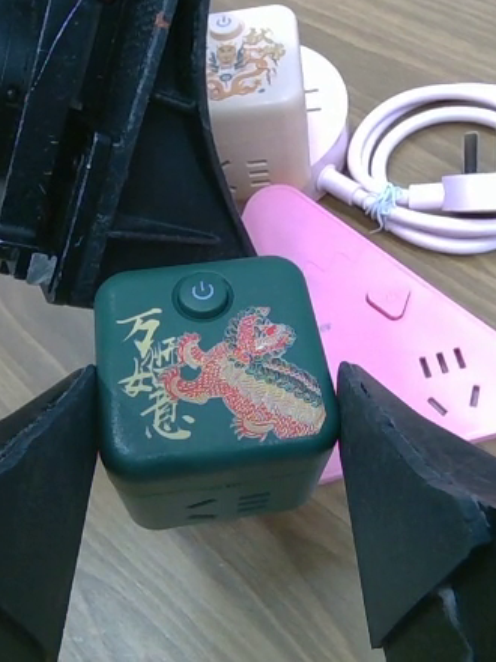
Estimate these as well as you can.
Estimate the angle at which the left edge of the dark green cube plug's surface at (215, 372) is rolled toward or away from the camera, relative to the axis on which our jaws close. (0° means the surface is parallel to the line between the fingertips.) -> 2° toward
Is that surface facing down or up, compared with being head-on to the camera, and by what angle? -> 21° up
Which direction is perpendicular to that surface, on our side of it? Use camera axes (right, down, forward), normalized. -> (0.04, -0.41, -0.91)
